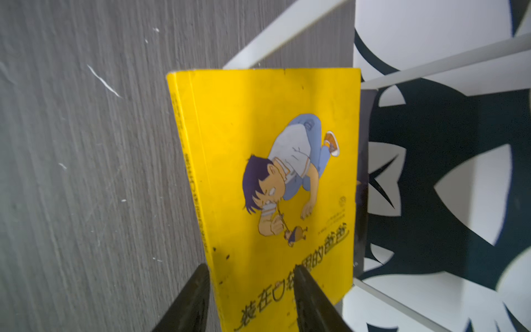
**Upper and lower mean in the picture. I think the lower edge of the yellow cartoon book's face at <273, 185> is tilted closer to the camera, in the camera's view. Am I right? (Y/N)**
N

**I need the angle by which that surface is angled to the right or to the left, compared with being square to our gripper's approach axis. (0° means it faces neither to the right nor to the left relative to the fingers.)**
Right by 31°.

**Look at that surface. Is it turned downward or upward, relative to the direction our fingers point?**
Up.

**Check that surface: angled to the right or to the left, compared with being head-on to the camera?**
Right.

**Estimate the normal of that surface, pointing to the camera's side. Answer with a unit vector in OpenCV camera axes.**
(0.55, 0.14, -0.82)

